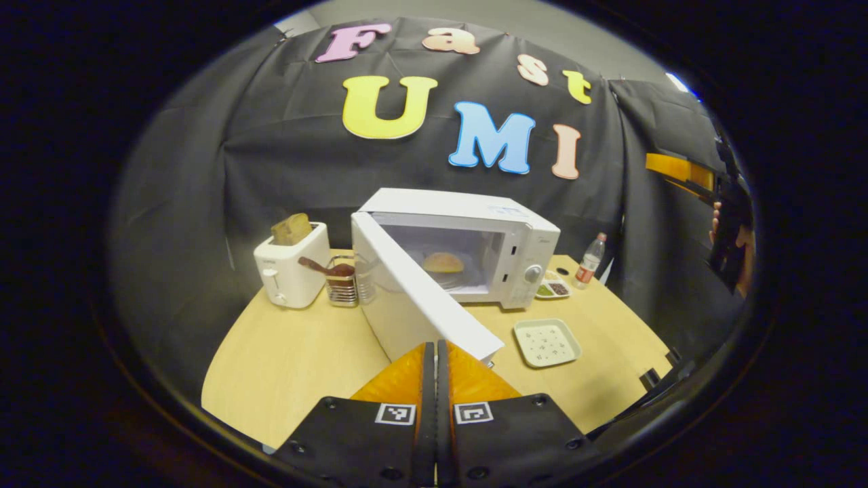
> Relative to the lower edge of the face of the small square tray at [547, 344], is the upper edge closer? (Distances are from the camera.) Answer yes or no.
no
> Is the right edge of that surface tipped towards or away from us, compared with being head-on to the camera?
away
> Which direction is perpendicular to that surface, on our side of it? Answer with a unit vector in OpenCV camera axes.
[0.10, -0.91, -0.41]
